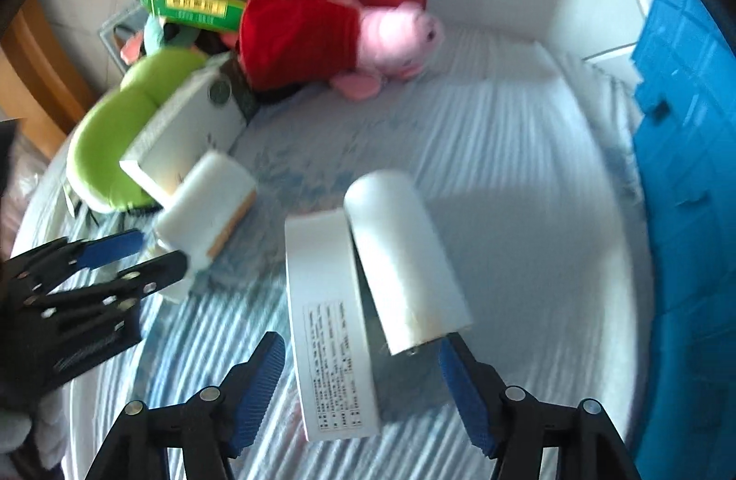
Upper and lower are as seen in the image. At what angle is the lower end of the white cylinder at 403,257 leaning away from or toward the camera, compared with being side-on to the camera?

toward by 23 deg

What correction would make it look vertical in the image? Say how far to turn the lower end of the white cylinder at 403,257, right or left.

turn it left by 19 deg

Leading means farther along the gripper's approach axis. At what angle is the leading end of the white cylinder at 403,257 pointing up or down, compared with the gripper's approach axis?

up by 52 deg

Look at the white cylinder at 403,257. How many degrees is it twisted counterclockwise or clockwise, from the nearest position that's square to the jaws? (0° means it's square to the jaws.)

counterclockwise by 19 deg

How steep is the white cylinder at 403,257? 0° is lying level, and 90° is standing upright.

1 deg

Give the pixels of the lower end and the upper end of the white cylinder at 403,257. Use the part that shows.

431,341 and 371,173

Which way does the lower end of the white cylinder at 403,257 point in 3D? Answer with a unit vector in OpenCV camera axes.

(0.27, 0.86, -0.44)

